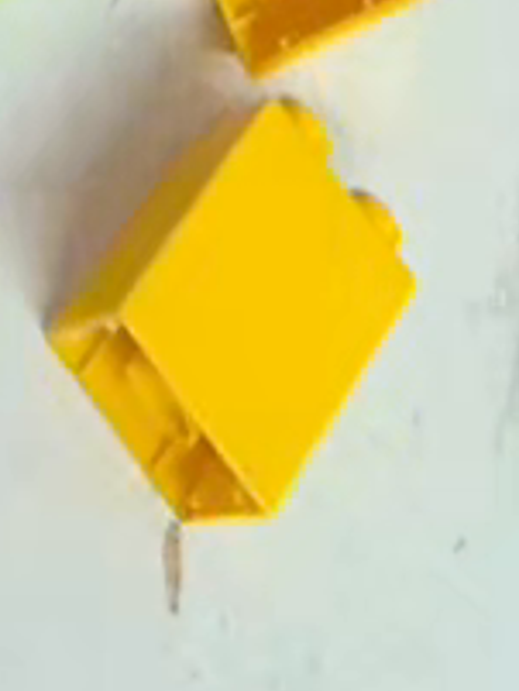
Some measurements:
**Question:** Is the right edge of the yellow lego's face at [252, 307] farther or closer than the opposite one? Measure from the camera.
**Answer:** farther

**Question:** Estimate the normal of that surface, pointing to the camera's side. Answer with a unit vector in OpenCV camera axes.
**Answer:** x=0.42, y=-0.06, z=-0.90

